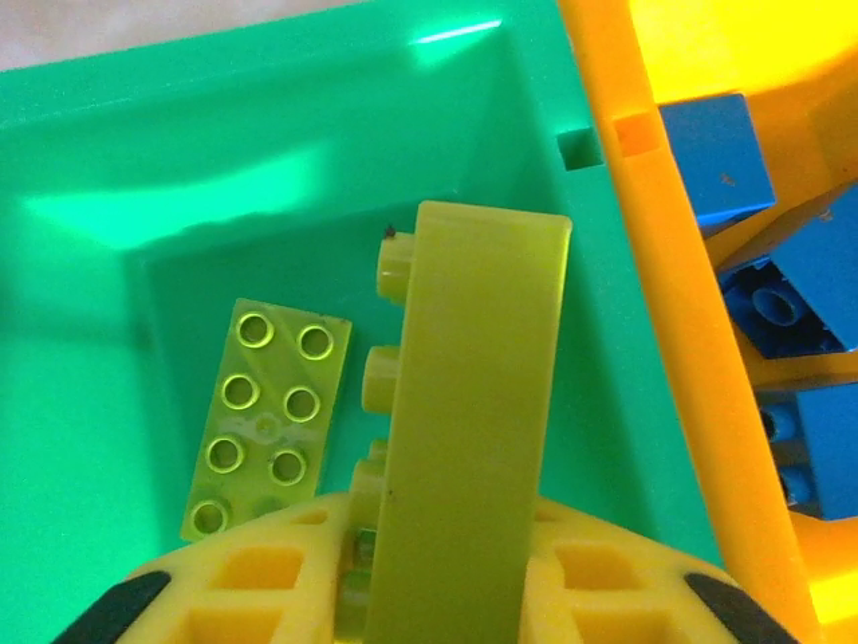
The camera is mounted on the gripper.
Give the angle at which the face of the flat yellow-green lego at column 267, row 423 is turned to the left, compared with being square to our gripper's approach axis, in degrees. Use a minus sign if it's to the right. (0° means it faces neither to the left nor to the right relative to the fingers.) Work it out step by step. Normal (right, down, forward): [0.05, -0.13, -0.99]
Fingers: [-0.01, -0.43, 0.90]
Result: -3
